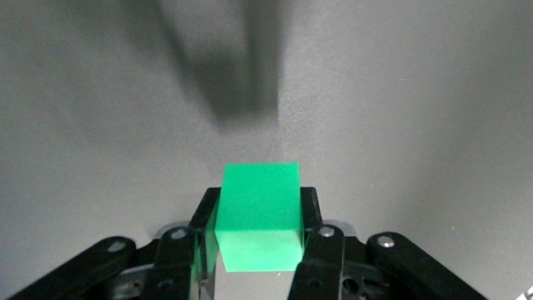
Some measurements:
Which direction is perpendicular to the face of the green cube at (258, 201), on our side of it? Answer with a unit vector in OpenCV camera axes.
[-0.03, -0.68, -0.73]

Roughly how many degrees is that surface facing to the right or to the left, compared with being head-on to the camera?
4 degrees left

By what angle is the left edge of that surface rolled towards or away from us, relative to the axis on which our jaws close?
1 degree towards

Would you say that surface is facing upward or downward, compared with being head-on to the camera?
Up

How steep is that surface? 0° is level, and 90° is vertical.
89 degrees

